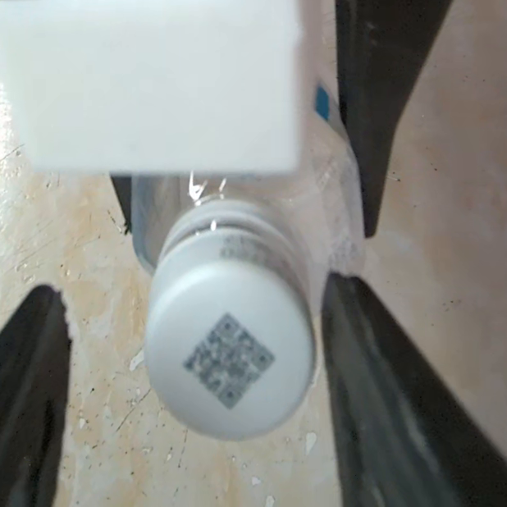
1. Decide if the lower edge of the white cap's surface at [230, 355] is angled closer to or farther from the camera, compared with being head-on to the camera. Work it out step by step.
Normal (right, down, forward): x=-0.03, y=0.50, z=-0.86
Result: farther
